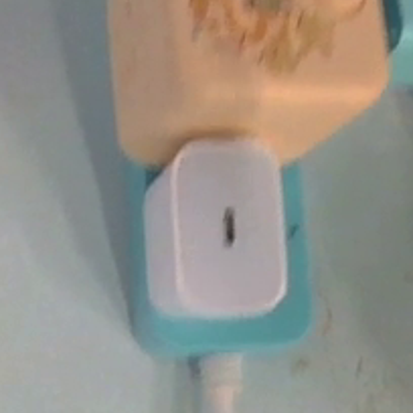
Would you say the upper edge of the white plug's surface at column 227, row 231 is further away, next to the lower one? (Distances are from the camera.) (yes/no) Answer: Yes
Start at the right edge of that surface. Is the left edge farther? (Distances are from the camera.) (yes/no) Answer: No
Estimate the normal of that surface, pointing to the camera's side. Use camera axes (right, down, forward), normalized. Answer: (0.22, -0.17, -0.96)
